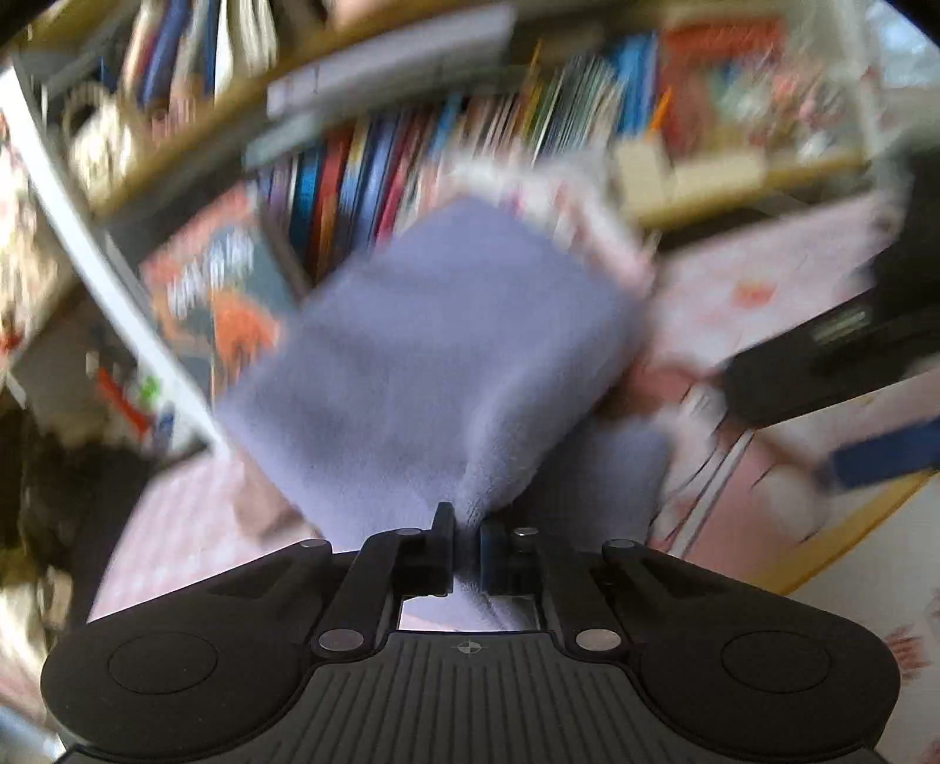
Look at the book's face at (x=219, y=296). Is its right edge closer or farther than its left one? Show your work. Normal (right, down, forward): x=-0.13, y=0.40, z=-0.91
Result: Closer.
